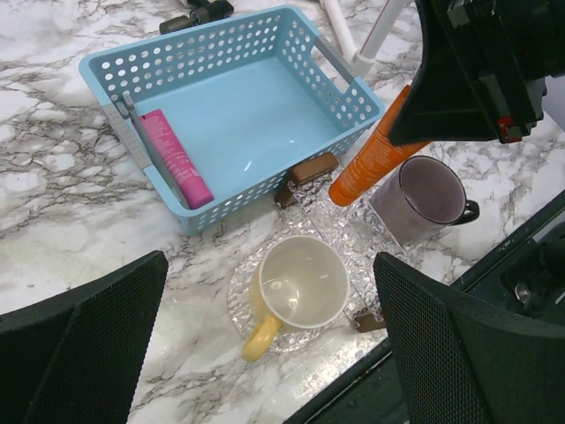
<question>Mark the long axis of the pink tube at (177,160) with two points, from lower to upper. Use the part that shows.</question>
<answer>(203,205) and (149,112)</answer>
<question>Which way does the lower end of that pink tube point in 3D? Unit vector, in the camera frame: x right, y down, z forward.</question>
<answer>x=0.53, y=0.77, z=-0.36</answer>
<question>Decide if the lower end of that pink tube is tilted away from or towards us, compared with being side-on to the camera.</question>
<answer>Towards us</answer>
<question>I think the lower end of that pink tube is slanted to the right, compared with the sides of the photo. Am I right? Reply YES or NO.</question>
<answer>YES</answer>
